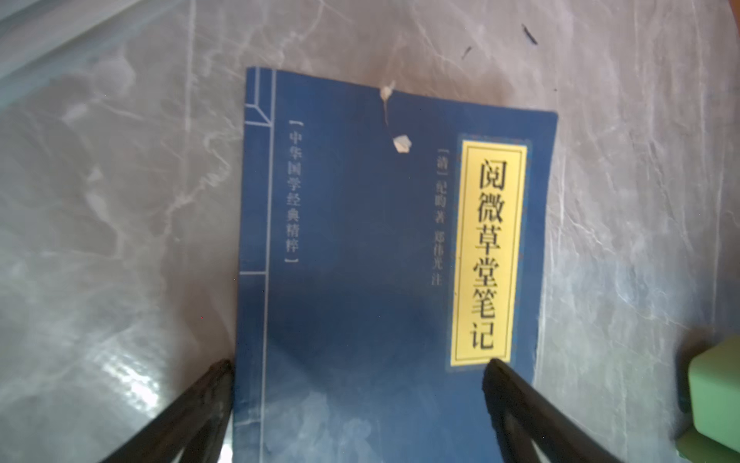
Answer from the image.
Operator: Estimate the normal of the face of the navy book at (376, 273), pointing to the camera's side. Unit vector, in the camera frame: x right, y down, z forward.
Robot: (0.28, 0.05, -0.96)
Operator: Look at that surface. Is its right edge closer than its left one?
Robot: no
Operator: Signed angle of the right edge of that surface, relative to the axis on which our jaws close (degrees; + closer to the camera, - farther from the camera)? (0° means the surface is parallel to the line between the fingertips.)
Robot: -14
